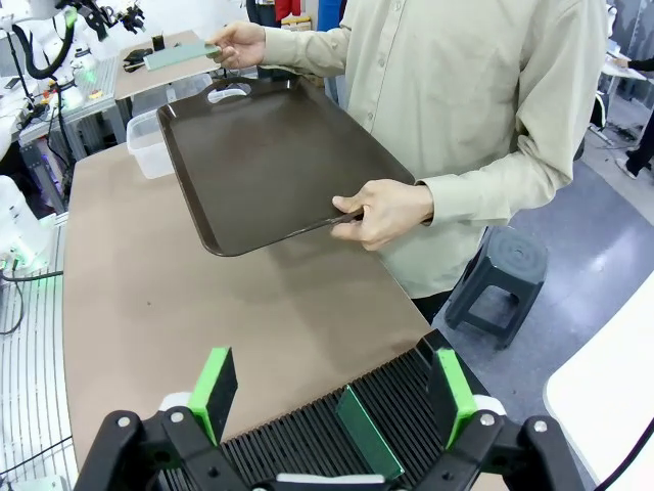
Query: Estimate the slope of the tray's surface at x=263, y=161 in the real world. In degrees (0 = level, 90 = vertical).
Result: 5 degrees
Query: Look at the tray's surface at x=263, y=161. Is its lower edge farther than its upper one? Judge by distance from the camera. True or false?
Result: false
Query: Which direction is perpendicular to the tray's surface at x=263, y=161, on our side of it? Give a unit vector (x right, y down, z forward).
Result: (0.10, -0.64, -0.76)
